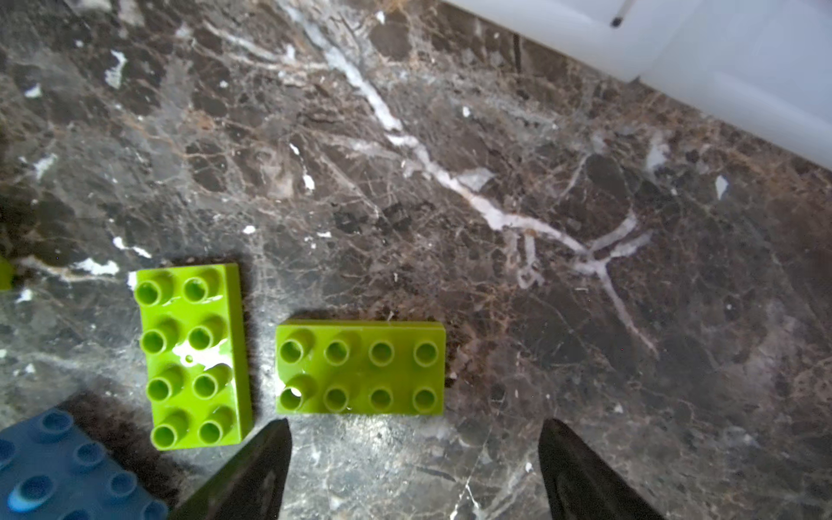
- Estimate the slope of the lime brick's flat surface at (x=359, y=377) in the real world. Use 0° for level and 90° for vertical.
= 2 deg
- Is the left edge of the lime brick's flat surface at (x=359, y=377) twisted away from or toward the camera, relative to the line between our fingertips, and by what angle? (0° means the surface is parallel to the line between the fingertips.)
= 0 deg
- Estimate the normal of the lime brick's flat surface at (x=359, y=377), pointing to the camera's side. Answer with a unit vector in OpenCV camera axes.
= (0.02, 0.01, -1.00)
